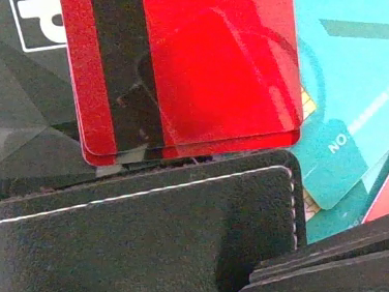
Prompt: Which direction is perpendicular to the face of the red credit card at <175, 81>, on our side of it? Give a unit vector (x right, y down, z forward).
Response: (0.32, -0.06, -0.95)

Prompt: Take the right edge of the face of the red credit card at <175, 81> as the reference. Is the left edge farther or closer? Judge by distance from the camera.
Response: Closer

